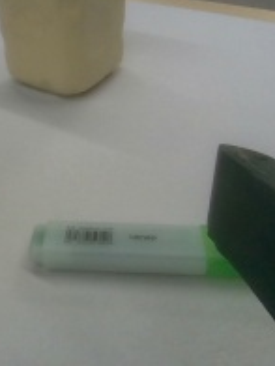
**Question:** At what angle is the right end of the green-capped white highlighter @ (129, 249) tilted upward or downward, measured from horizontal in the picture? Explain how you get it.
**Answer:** Ends: right (239, 254); left (29, 243)
Result: 3° down

